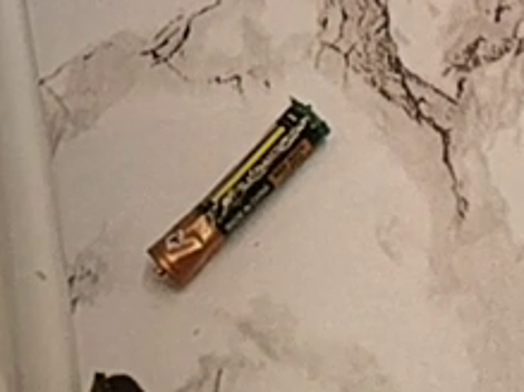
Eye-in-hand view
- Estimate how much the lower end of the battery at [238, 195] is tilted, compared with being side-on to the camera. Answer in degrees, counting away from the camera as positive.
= -8
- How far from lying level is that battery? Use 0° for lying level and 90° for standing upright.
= 0°
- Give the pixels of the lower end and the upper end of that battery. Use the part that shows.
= [160, 275] and [312, 111]
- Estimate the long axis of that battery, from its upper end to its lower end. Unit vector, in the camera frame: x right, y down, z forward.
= (-0.67, 0.72, -0.16)
